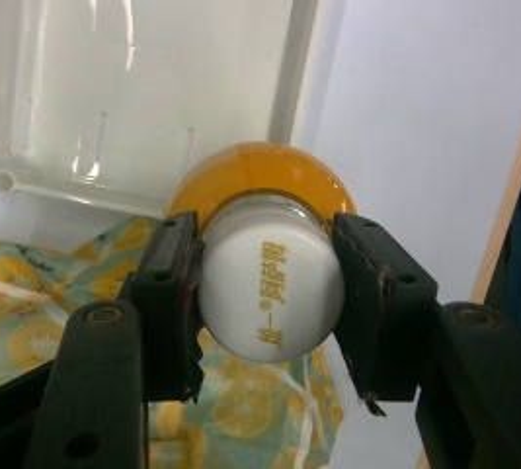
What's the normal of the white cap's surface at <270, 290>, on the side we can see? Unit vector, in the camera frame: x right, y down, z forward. (0.06, 0.20, -0.98)
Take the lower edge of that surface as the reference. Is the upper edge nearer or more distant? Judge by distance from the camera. nearer
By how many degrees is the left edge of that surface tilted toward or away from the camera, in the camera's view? 5 deg toward
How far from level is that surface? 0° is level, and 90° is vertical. 2 deg
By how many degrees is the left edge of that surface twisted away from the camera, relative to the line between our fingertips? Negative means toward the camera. 1
